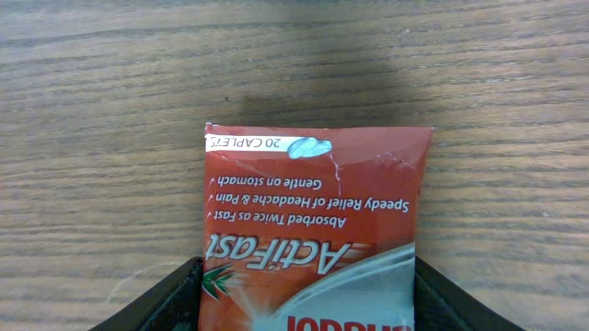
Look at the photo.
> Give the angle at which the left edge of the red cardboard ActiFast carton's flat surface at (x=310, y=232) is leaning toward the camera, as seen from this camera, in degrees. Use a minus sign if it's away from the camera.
-2
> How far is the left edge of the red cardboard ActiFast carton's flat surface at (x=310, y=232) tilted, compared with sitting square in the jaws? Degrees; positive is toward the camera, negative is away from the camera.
-5
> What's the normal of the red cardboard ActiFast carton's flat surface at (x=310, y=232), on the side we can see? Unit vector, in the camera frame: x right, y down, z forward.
x=-0.09, y=-0.10, z=-0.99
